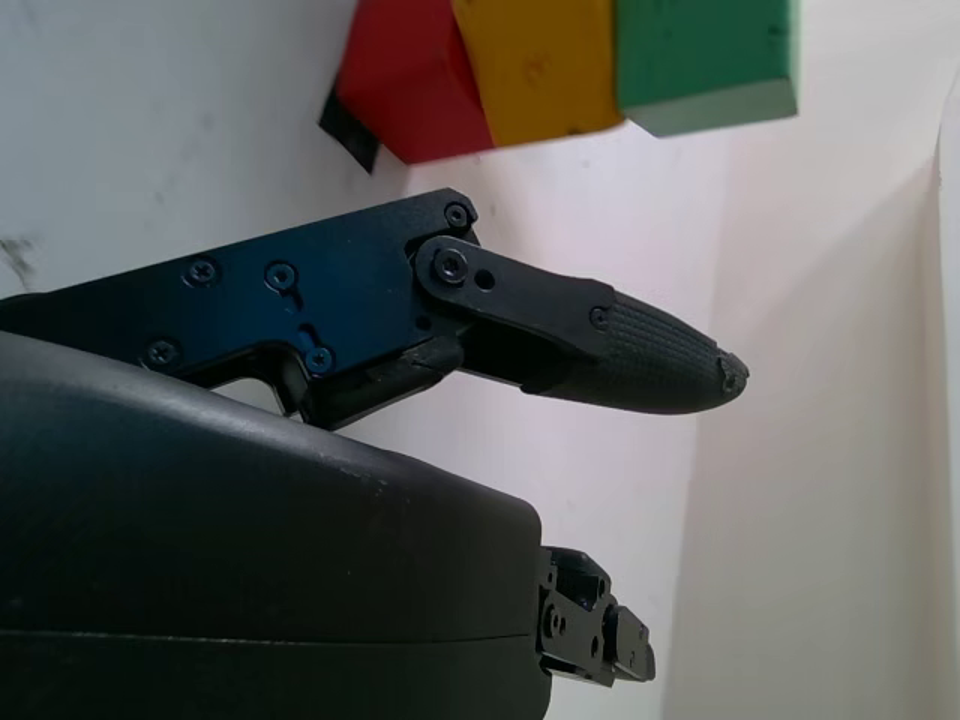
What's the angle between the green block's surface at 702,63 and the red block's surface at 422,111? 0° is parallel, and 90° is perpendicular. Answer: 43 degrees
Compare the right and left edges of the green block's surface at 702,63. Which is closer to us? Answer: right
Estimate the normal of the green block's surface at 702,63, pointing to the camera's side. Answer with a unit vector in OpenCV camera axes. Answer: [-0.47, 0.49, -0.73]
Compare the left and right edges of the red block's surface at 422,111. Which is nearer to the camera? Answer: right
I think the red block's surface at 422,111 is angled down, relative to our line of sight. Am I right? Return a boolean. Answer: true
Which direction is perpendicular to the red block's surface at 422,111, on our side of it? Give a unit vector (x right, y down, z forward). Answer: [-0.19, 0.95, -0.25]
